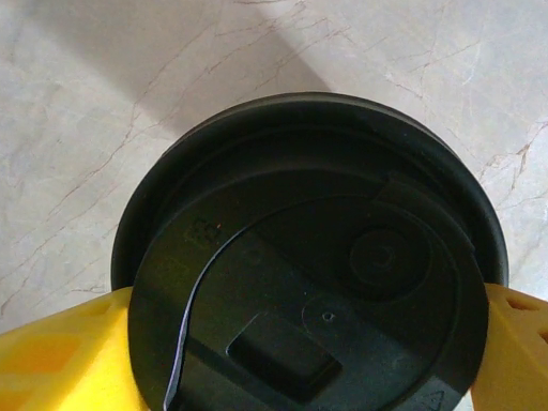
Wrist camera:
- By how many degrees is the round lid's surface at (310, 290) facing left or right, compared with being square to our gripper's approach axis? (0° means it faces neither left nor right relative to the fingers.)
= Right by 2°
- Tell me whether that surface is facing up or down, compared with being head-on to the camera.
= Down
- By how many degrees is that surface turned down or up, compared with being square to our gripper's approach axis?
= Up by 14°
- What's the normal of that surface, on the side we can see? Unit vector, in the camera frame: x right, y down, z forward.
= [-0.04, 0.32, -0.95]
